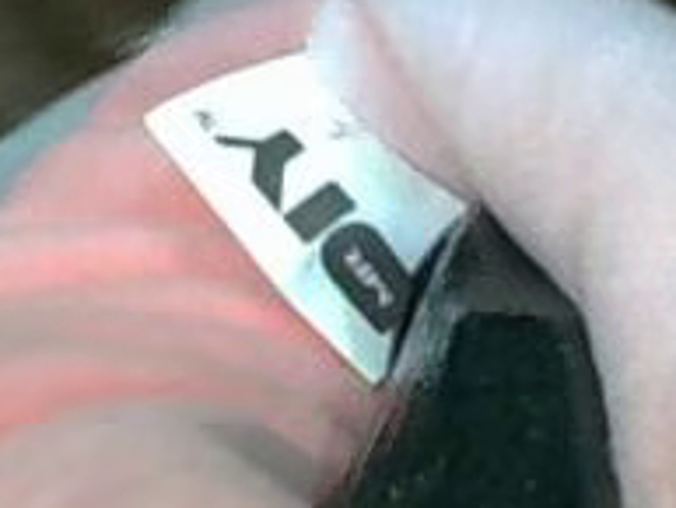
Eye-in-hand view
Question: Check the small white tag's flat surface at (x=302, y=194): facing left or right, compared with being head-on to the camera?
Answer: left

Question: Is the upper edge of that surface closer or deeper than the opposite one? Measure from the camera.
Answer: deeper

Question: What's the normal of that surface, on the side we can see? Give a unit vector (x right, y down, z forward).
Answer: (-0.32, -0.46, -0.83)

